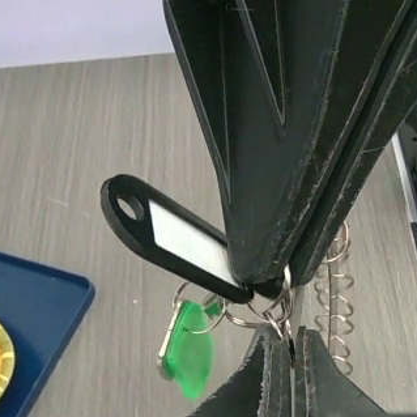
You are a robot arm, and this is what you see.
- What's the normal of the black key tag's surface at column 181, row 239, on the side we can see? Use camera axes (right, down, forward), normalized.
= x=0.78, y=-0.36, z=-0.51
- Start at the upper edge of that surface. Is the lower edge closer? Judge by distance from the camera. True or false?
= true
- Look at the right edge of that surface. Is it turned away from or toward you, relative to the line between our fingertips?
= away
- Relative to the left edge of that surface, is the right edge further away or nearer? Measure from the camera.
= further away
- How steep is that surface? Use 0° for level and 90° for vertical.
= 61 degrees
